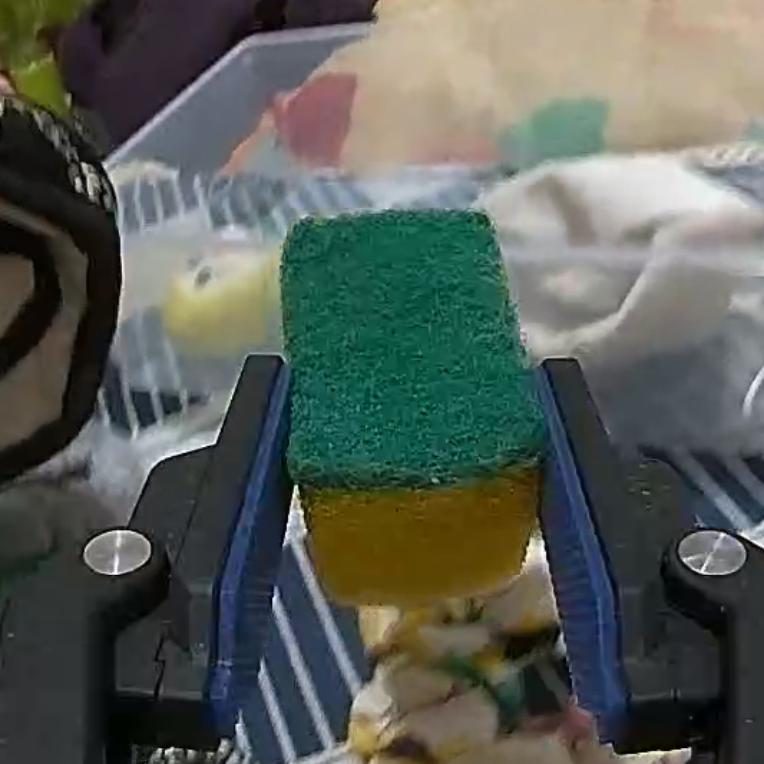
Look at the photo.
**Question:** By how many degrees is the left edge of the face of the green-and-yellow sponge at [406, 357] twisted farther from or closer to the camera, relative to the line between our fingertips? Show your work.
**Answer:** Normal (right, down, forward): (-0.07, -0.66, -0.75)
Line between the fingertips: (1.00, 0.00, -0.02)
Result: 3° farther.

